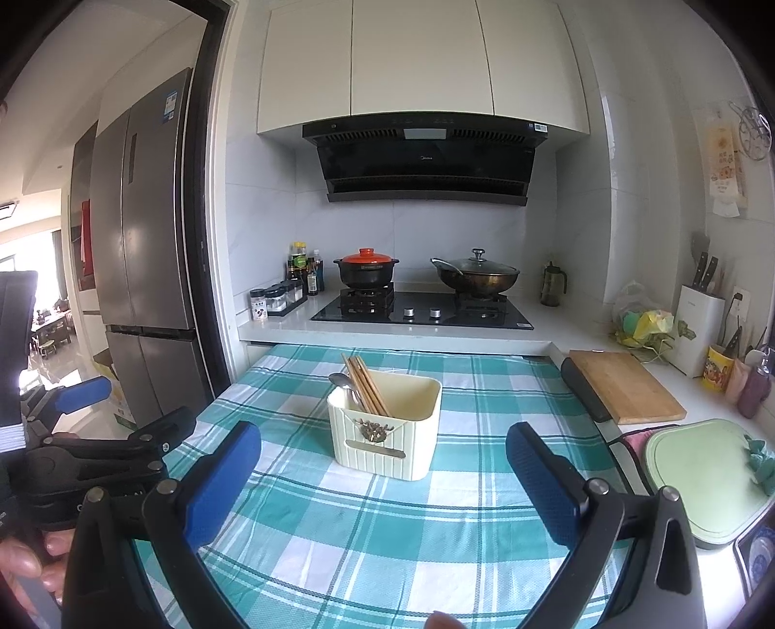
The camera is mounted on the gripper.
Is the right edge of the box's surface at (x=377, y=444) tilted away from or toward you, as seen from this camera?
toward me
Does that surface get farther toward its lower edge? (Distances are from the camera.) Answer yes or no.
yes
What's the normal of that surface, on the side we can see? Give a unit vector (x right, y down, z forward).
x=-0.29, y=0.30, z=-0.91
